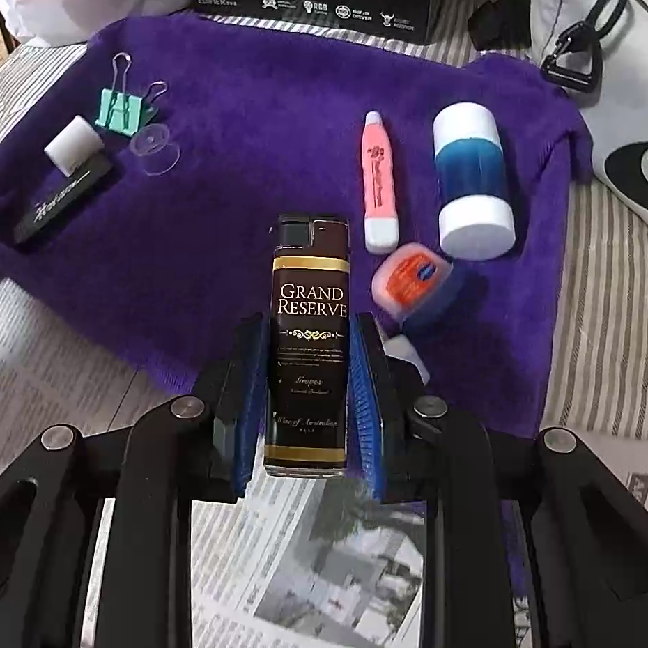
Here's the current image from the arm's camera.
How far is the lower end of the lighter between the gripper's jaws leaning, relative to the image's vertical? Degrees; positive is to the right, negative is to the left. -2
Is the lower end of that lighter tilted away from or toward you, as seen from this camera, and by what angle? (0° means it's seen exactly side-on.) toward me by 6 deg
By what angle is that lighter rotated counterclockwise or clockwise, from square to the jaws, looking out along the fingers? clockwise by 3 deg
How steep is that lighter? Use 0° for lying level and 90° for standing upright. 9 deg
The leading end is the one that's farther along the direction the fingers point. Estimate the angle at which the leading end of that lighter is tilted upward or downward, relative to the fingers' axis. upward by 52 deg
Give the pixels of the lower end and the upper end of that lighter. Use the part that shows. column 303, row 475 and column 313, row 214
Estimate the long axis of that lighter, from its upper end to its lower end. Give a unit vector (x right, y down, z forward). (-0.03, 0.99, -0.15)
